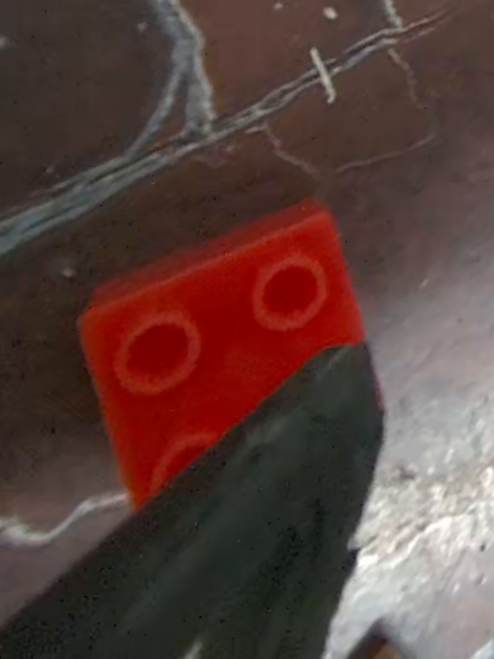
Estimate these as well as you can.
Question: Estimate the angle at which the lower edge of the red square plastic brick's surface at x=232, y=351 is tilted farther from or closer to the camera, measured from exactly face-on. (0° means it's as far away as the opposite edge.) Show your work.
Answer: Normal (right, down, forward): [0.00, 0.23, -0.97]
Result: farther by 14 degrees

